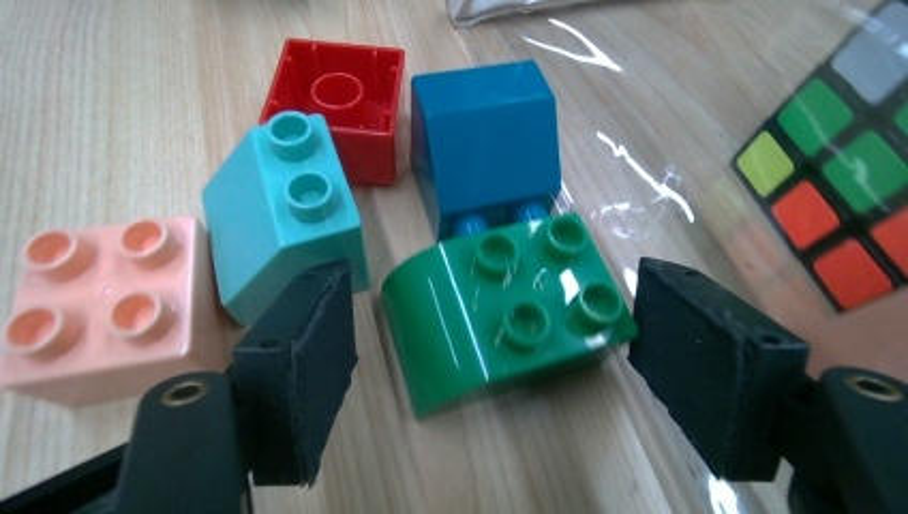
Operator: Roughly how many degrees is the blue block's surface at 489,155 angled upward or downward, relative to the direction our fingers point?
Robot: 2 degrees up
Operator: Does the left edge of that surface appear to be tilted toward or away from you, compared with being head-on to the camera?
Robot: toward
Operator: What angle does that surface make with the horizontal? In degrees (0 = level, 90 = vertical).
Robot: 44 degrees
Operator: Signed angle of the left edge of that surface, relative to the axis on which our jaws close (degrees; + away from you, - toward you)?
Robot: -13
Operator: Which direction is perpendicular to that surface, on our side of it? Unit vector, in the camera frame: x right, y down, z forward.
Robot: [0.22, 0.27, -0.94]
